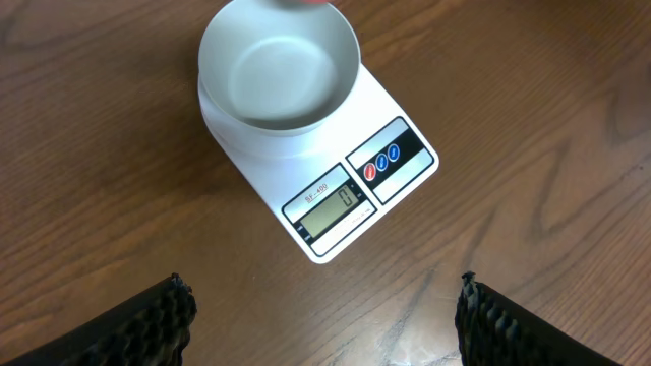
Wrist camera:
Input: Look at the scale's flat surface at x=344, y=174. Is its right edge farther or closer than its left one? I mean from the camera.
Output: farther
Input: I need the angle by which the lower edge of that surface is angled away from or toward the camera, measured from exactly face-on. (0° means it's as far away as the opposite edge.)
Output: toward by 9 degrees
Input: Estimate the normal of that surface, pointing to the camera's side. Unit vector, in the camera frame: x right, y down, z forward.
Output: x=0.13, y=-0.12, z=-0.98
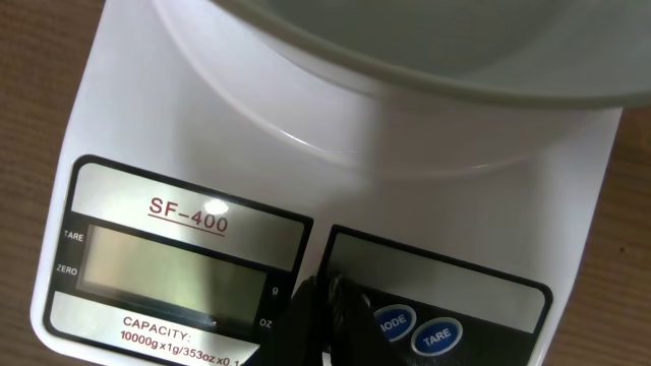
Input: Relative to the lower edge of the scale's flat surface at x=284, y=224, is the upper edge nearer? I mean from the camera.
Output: yes
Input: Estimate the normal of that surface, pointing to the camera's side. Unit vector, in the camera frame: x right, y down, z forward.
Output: x=0.01, y=0.12, z=-0.99
